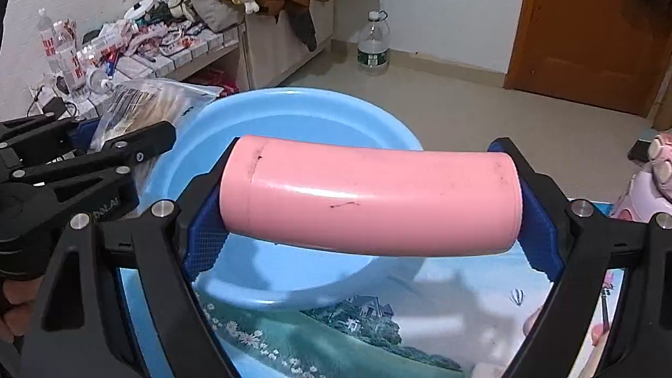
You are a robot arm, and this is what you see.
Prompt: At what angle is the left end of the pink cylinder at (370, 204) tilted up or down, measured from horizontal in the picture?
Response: up by 5°

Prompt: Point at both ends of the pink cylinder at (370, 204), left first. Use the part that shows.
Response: (221, 179) and (522, 206)

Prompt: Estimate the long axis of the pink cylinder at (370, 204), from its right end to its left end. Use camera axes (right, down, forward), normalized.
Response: [-0.99, -0.12, 0.11]

